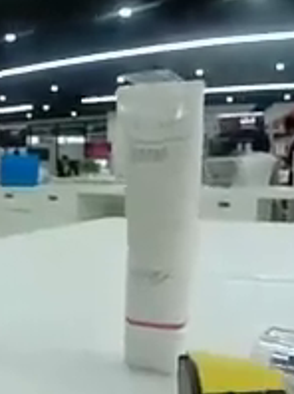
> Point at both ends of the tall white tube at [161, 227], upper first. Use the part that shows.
[159, 83] and [150, 370]
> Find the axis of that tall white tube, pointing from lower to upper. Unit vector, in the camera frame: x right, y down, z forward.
(0.01, -1.00, -0.04)
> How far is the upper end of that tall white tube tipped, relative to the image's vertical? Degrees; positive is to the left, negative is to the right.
-2
